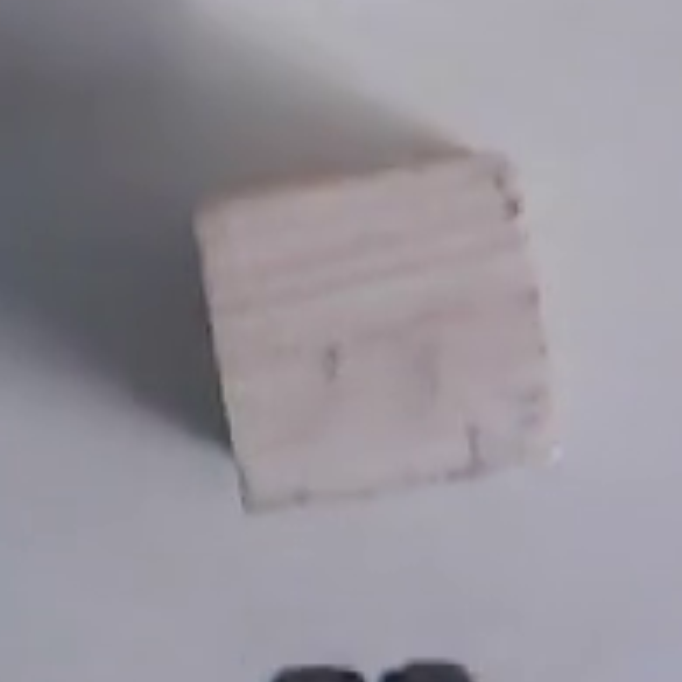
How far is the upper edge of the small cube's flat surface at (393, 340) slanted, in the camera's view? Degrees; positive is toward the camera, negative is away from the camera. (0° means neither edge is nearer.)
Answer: 3
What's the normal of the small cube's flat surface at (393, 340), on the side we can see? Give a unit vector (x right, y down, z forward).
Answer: x=-0.01, y=0.05, z=-1.00
